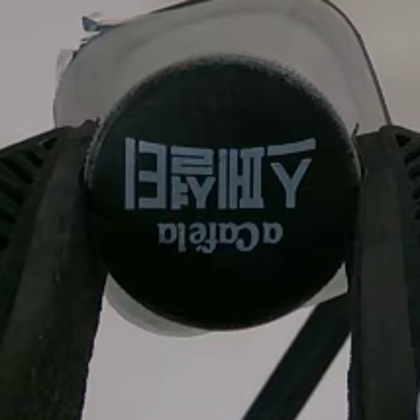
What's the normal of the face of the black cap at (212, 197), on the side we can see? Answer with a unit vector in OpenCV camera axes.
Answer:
(-0.09, 0.19, -0.98)
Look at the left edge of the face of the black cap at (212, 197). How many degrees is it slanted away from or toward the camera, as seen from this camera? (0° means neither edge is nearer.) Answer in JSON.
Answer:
{"direction": "away", "degrees": 5}
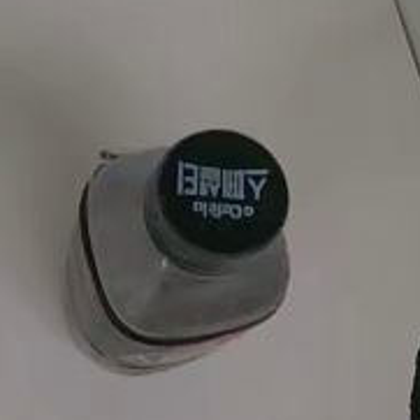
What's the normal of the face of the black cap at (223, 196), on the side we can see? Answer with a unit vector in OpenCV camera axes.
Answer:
(0.24, -0.31, -0.92)
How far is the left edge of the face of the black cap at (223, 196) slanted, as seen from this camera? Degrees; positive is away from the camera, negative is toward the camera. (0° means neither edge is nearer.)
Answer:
-16
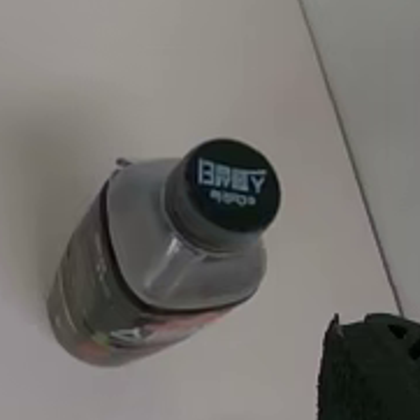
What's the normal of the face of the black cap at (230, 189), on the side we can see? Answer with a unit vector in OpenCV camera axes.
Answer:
(0.39, -0.39, -0.84)
